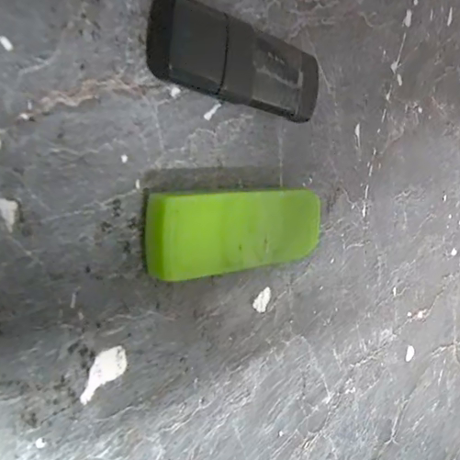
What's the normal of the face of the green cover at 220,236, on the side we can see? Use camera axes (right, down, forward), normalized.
x=0.73, y=0.12, z=-0.67
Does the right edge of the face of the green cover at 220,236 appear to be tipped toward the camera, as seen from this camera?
No.
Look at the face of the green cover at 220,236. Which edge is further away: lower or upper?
Lower.
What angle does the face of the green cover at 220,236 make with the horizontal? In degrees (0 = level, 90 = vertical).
1°.
